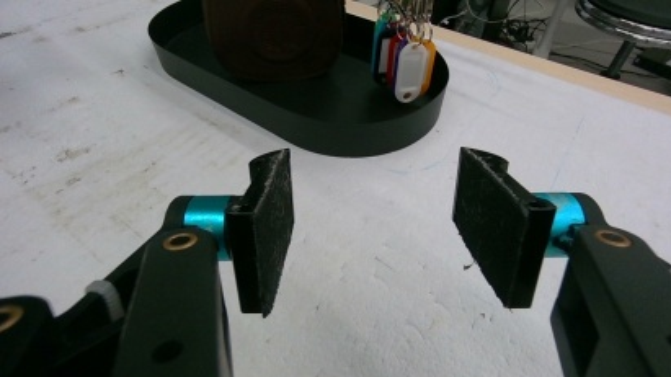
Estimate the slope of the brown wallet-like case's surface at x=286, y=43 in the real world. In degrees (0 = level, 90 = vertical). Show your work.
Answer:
Normal (right, down, forward): [0.22, 0.71, -0.67]
Up: [-0.01, -0.68, -0.74]
Result: 89°
